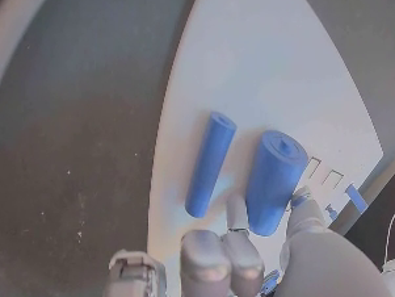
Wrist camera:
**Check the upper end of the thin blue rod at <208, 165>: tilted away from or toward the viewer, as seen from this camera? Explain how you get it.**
Ends: upper <225, 116>; lower <193, 216>
Axis, lower to upper (right, down, forward): (0.30, -0.86, -0.41)
Result: Toward.

